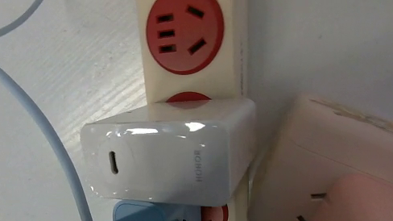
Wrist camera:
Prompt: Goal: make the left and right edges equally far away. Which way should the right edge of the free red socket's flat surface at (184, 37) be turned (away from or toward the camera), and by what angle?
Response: turn it away from the camera by 12 degrees

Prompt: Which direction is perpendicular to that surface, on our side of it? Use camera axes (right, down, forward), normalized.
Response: [-0.18, 0.20, -0.96]

